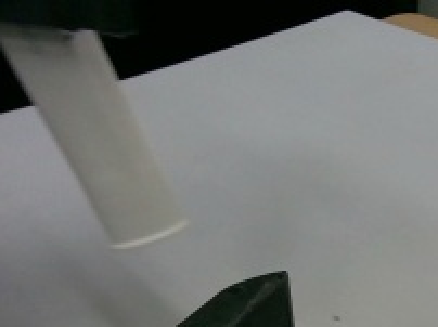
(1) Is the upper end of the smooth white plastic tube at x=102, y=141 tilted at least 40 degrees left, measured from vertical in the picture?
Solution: no
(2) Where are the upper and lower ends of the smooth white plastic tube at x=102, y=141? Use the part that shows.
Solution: x=38, y=21 and x=153, y=240
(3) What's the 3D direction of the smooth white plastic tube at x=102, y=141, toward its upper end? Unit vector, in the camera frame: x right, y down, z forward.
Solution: x=-0.32, y=-0.94, z=-0.14
